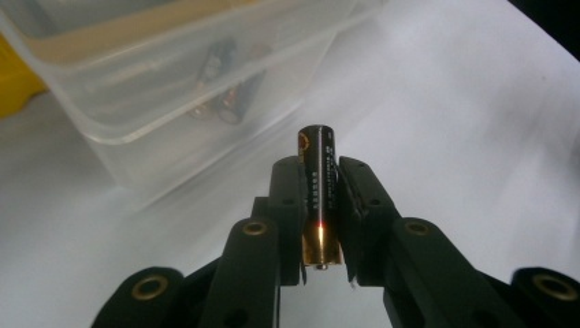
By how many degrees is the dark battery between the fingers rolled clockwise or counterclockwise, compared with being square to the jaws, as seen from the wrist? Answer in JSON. {"direction": "CCW", "degrees": 2}
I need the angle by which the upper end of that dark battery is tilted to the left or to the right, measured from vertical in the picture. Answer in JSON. {"direction": "left", "degrees": 3}
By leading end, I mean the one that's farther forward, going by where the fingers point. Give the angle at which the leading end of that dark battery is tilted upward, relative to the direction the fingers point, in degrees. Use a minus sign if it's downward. 60
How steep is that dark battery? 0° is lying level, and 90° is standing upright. 11 degrees
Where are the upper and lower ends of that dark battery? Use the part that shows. (317, 126) and (323, 268)
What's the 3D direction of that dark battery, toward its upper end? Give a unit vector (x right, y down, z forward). x=-0.02, y=-0.98, z=0.22
